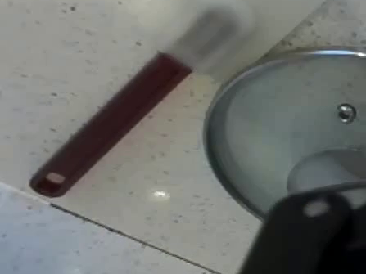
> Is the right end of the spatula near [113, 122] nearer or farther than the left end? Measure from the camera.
Nearer
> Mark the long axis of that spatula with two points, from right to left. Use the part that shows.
[178, 59] and [38, 193]
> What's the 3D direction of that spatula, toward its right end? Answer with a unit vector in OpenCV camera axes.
(0.44, -0.43, -0.78)
